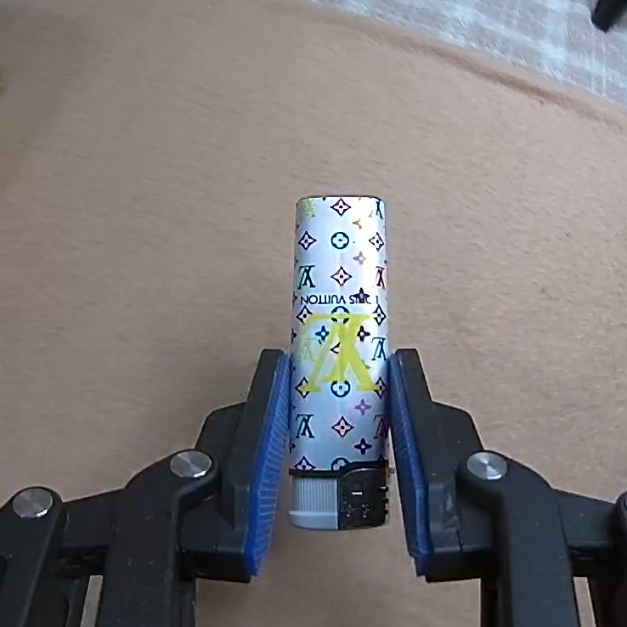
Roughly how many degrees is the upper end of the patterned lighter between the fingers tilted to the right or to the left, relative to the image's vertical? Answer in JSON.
{"direction": "right", "degrees": 1}

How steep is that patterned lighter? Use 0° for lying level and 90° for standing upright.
4 degrees.

